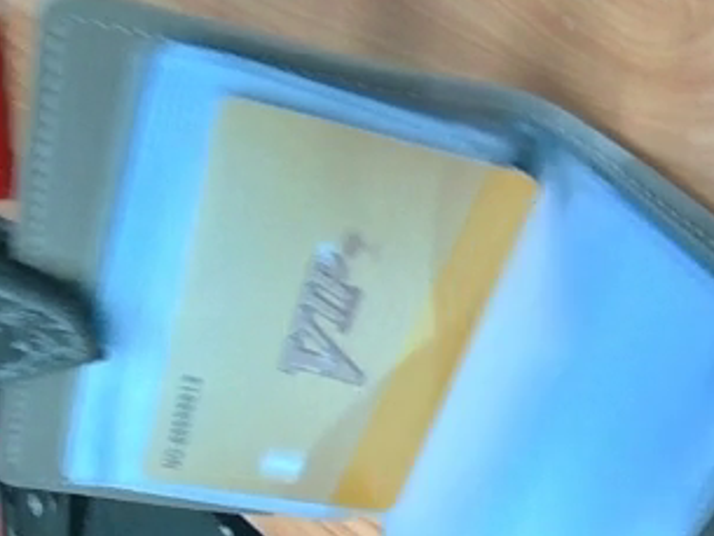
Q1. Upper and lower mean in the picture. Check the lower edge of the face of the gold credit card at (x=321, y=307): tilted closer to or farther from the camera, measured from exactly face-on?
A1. farther

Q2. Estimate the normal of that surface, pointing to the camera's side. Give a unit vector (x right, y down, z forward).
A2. x=0.09, y=0.53, z=-0.84

